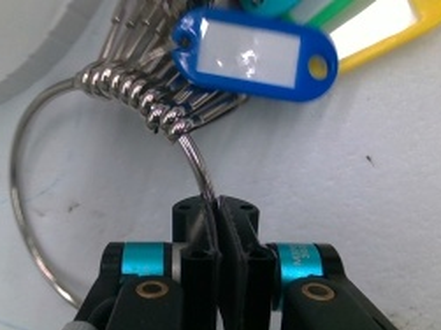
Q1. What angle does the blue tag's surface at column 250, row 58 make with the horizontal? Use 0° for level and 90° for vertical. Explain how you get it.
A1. Normal (right, down, forward): (0.01, 0.13, -0.99)
Up: (-0.09, 0.10, -0.99)
Result: 6 degrees

